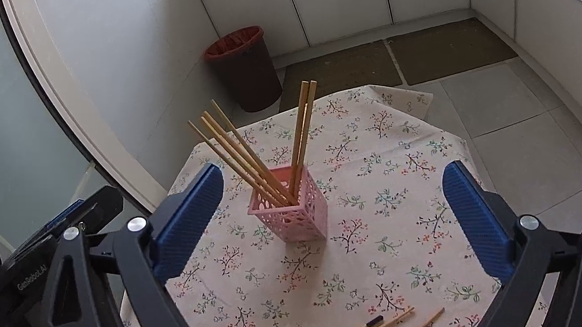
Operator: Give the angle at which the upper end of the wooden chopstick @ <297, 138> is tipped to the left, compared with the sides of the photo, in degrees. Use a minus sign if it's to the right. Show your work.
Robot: Ends: upper <305, 81>; lower <290, 195>
Result: -7
